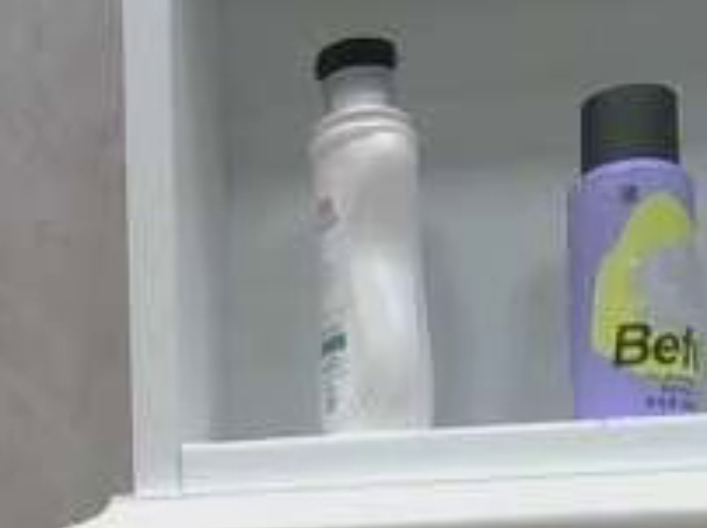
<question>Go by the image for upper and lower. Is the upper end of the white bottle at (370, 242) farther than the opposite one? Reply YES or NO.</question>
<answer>YES</answer>
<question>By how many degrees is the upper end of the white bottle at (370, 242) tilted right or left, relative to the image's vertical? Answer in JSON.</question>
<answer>{"direction": "left", "degrees": 2}</answer>
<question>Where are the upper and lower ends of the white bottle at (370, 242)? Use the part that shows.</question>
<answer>(362, 38) and (377, 430)</answer>
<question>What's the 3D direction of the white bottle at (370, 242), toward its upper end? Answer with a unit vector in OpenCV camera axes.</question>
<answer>[-0.05, -0.94, 0.33]</answer>
